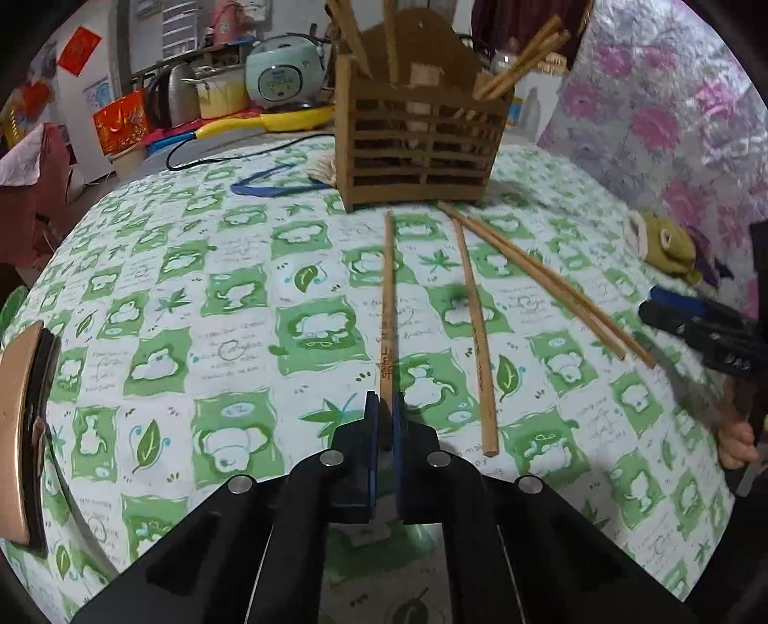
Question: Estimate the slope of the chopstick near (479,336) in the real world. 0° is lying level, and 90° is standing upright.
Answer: 1°.

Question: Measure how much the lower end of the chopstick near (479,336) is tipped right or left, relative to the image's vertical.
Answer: 8° right.

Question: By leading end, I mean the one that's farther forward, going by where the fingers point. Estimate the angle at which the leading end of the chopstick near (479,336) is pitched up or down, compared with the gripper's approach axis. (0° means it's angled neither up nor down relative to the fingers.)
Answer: 35° up.

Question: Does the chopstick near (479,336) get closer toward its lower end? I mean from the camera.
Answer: Yes.

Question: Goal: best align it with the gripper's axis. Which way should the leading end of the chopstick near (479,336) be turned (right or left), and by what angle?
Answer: Turn it 6° left.

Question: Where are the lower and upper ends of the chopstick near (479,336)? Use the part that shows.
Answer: (491,456) and (456,218)

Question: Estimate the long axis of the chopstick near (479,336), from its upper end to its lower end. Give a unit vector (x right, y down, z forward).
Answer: (-0.09, 0.73, -0.68)

